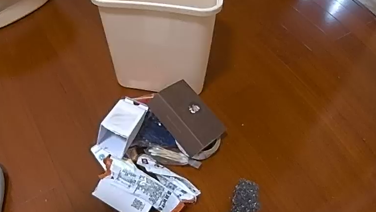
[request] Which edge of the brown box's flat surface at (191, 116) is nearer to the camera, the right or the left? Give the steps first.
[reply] Normal (right, down, forward): (0.33, -0.52, -0.79)
Result: left
